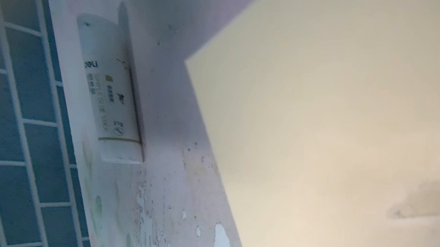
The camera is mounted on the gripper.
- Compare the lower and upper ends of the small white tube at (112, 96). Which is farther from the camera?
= Upper.
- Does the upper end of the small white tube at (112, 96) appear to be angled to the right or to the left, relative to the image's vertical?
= Left.
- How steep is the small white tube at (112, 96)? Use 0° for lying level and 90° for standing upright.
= 0 degrees.
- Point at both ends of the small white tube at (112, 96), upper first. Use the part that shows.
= (98, 16) and (123, 163)
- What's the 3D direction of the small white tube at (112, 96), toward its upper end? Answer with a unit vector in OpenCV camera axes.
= (0.00, -0.98, 0.20)
